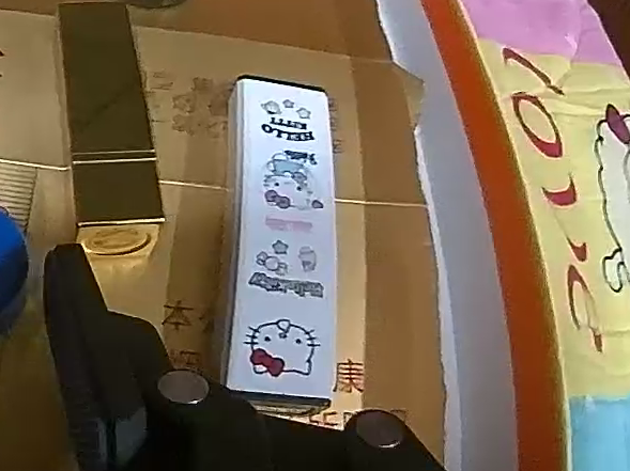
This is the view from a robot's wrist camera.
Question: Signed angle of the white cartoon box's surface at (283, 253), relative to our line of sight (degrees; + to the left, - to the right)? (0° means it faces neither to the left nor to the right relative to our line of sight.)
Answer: -22

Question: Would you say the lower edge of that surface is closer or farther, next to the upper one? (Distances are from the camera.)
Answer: closer

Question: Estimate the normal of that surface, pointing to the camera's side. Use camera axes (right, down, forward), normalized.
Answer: [0.38, -0.42, -0.82]

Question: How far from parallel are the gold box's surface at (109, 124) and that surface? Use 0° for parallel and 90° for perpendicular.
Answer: 2 degrees

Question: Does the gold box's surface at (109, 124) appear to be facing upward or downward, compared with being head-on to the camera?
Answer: up

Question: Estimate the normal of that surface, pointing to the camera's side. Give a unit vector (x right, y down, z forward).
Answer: [0.36, -0.41, -0.84]

